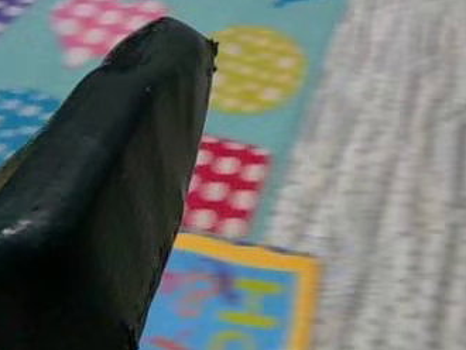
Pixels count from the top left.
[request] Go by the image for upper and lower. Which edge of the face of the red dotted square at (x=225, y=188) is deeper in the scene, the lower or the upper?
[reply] Upper
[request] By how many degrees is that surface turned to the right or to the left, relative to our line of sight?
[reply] 0 deg
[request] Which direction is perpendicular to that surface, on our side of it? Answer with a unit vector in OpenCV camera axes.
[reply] x=0.01, y=-0.57, z=-0.82
